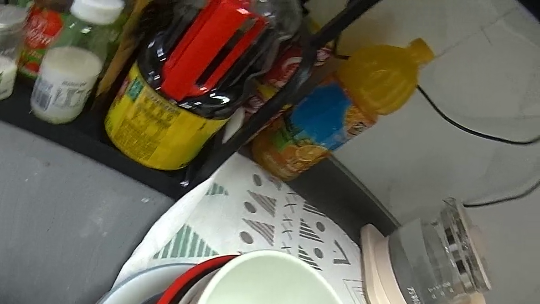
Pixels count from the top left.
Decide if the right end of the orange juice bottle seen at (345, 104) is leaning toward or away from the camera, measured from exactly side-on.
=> toward
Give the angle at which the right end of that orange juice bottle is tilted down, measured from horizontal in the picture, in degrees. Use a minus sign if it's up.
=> -38
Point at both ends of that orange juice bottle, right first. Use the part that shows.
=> (426, 43) and (263, 170)
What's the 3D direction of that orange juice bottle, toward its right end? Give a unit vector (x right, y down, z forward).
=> [0.68, -0.61, -0.40]
